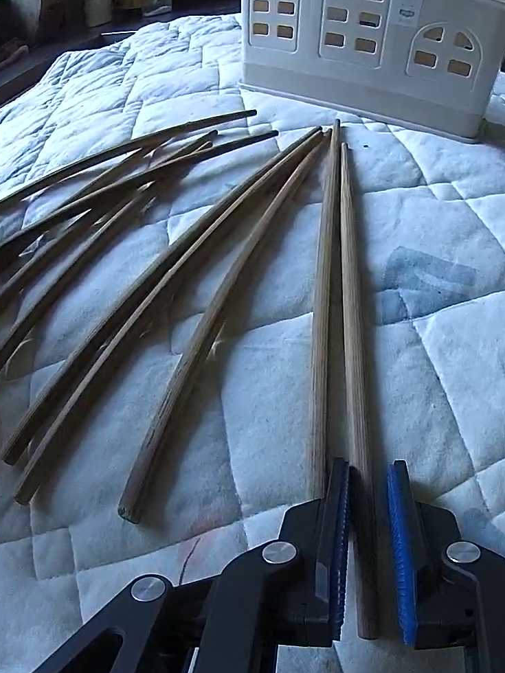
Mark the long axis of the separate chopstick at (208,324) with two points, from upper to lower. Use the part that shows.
(317,142) and (124,518)
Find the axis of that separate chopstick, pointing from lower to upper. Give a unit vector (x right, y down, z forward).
(0.35, -0.78, 0.51)
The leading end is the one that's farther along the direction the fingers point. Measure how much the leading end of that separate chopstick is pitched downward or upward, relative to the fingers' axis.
up by 43 degrees
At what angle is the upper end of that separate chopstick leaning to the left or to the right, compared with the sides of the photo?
right by 27 degrees
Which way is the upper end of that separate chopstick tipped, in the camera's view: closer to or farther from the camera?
farther
